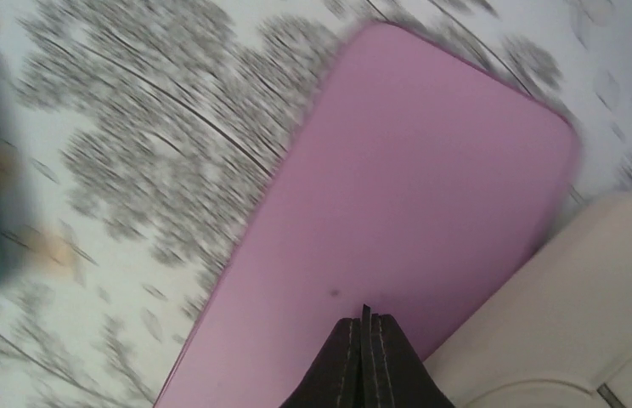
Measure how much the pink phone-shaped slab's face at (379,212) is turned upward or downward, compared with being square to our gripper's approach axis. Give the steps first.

Normal (right, down, forward): [-0.13, 0.03, -0.99]
Fingers: [0.14, -0.42, 0.90]
Result: Up by 23°

